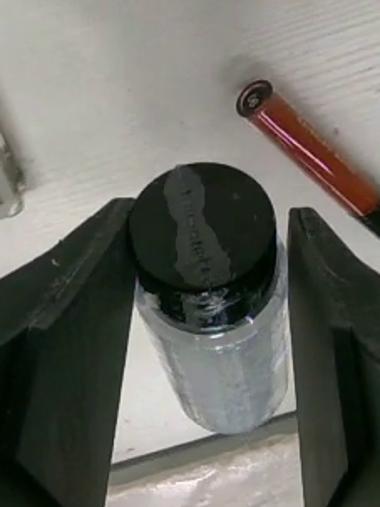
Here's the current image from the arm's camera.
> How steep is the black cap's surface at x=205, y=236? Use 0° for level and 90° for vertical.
82°
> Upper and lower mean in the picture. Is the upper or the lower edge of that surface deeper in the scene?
upper
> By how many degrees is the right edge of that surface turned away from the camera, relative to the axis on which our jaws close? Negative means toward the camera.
-3
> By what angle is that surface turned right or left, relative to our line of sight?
6° left
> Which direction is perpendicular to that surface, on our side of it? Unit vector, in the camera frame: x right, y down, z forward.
(-0.11, -0.49, -0.87)
